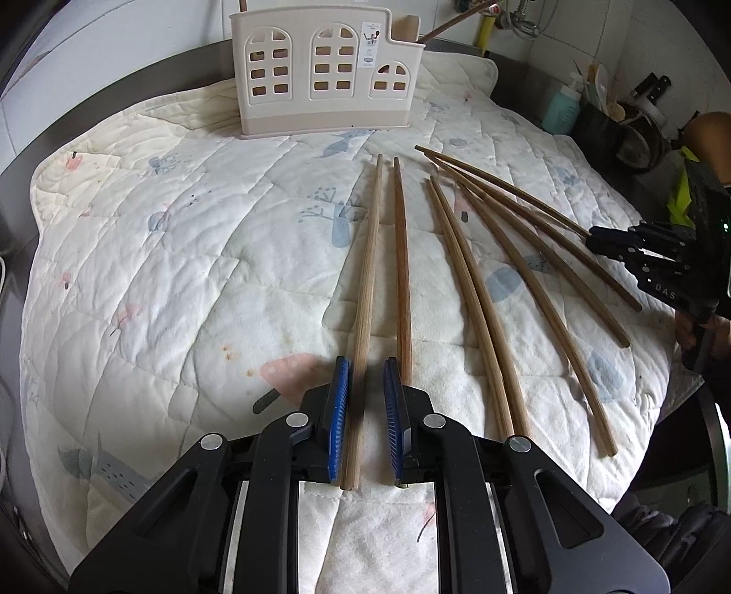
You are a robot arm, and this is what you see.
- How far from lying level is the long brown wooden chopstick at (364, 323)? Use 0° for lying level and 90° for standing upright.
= 0°
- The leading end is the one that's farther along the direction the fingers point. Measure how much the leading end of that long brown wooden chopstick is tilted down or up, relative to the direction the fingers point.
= 41° up
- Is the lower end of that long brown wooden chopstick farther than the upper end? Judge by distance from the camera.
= Nope
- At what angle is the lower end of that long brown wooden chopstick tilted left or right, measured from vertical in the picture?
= 6° left
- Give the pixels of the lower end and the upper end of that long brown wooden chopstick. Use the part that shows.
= (347, 490) and (380, 154)
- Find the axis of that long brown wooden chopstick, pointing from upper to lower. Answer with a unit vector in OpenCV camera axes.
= [-0.08, 0.83, -0.54]
